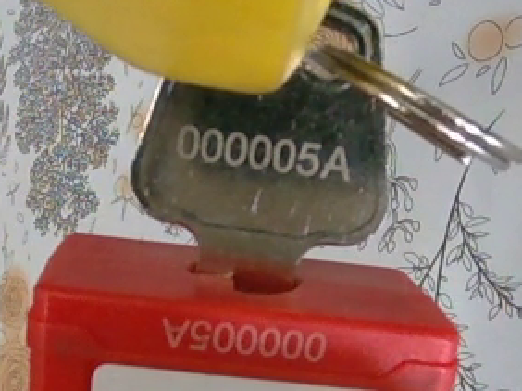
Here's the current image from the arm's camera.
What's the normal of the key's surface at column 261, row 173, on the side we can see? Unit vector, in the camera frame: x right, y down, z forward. (0.02, 0.11, -0.99)
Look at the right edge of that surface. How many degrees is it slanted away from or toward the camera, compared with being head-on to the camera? 1 degree away
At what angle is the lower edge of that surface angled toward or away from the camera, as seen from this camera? 5 degrees away
